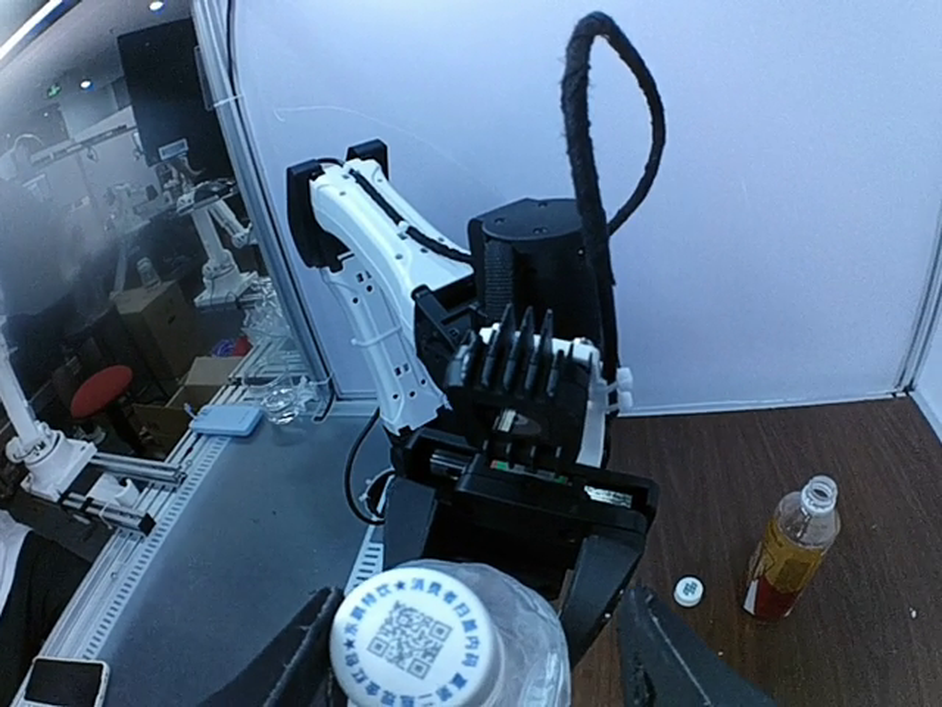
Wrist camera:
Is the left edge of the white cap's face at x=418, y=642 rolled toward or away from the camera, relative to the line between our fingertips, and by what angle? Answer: 1 degree away
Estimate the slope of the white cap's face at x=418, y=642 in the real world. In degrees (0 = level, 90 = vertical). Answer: 16 degrees
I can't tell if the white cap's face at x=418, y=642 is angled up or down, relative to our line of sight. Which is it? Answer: up
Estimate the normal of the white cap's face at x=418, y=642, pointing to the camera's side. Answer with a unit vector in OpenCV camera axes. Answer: (-0.05, -0.66, -0.75)
